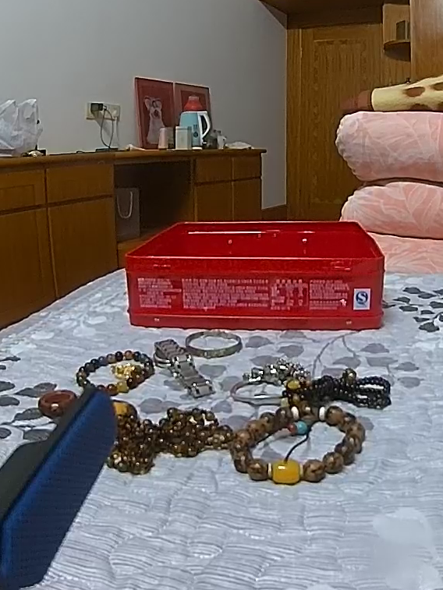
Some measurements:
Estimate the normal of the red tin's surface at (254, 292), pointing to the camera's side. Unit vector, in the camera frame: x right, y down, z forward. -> [-0.16, 0.27, -0.95]
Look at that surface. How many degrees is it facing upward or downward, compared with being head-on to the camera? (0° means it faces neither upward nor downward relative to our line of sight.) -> down by 15°
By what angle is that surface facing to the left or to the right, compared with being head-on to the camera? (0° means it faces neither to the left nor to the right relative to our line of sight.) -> left by 5°
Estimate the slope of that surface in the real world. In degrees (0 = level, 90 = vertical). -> 90°
